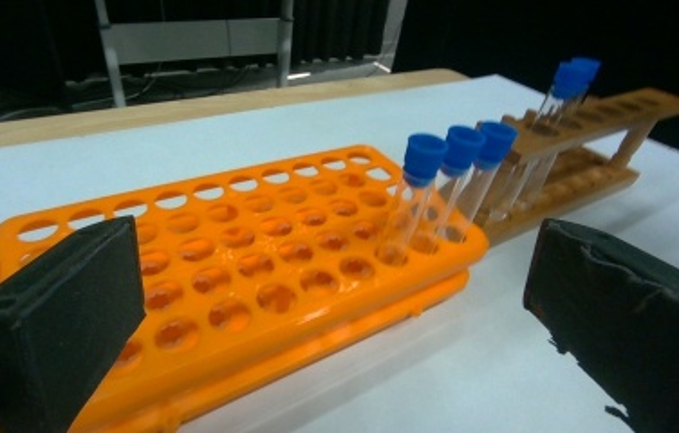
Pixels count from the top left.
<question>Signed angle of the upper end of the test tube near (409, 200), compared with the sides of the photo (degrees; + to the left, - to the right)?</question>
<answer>-20</answer>
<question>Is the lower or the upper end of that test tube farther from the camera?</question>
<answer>the lower end</answer>
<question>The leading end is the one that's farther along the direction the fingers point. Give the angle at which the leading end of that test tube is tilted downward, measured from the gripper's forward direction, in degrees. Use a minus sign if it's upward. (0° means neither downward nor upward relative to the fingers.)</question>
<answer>62</answer>
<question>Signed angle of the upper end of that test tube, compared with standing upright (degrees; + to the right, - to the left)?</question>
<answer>1</answer>
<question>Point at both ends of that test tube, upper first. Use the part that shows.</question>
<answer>(433, 135) and (386, 263)</answer>
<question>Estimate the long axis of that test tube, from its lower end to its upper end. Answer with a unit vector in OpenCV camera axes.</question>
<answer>[0.14, -0.70, -0.71]</answer>
